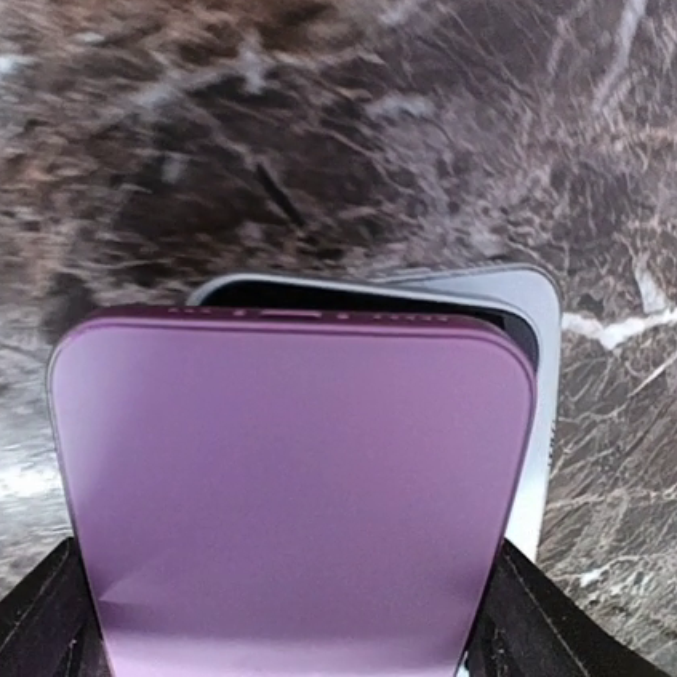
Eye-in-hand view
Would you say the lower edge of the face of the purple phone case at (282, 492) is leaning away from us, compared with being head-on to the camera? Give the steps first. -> Normal (right, down, forward): x=0.07, y=0.29, z=-0.95
Result: Yep.
